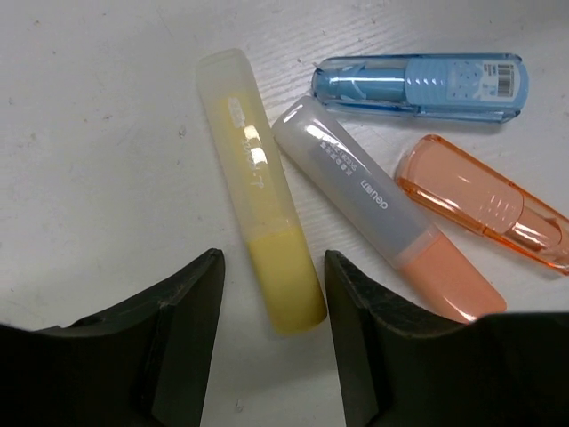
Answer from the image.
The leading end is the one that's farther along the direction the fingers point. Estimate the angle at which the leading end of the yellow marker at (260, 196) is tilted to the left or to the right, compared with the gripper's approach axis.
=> 19 degrees to the left
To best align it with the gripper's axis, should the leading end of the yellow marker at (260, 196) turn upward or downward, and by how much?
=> turn it 33 degrees downward
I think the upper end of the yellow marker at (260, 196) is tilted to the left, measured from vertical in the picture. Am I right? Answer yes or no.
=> yes
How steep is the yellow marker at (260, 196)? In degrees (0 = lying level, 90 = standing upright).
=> 6 degrees
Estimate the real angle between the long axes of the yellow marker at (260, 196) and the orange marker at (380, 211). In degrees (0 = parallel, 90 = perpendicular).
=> 25 degrees
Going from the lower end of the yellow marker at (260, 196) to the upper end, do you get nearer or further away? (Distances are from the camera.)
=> further away
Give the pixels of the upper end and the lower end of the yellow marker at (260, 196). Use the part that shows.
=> (218, 52) and (300, 332)
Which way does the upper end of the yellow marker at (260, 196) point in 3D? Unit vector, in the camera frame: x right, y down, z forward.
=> (-0.28, -0.95, 0.12)
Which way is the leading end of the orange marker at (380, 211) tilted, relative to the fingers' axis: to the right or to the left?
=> to the left
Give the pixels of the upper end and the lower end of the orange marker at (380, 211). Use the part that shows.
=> (285, 111) and (486, 324)
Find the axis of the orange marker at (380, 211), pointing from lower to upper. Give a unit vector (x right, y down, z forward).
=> (-0.66, -0.74, 0.13)
